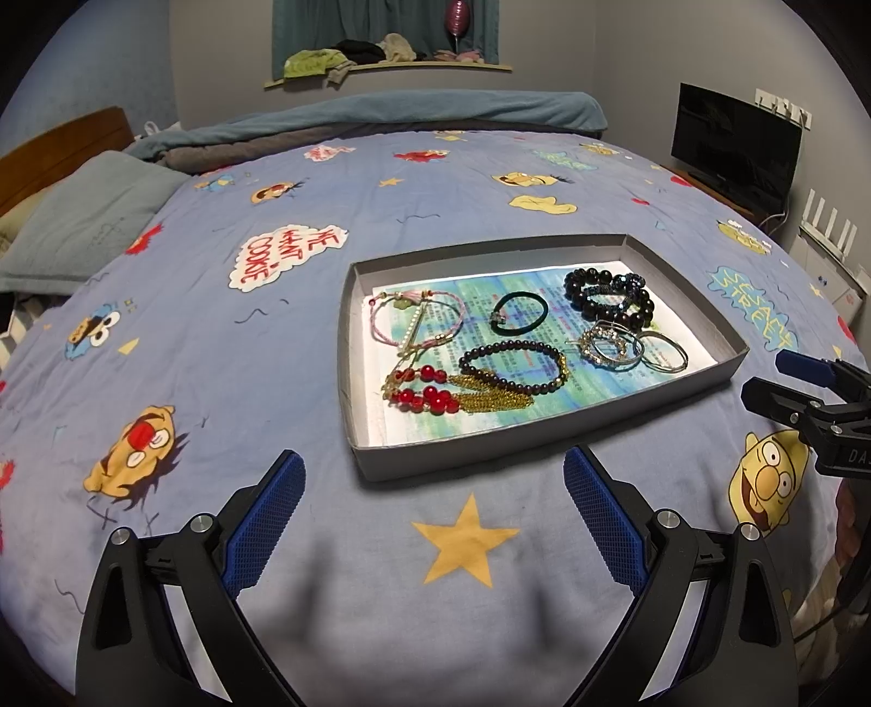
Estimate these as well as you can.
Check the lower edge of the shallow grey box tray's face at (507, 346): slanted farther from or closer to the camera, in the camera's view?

Closer.

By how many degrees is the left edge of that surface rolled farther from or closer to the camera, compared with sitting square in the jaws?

Farther by 4°.

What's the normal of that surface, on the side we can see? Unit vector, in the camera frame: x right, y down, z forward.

x=-0.05, y=-0.71, z=-0.70

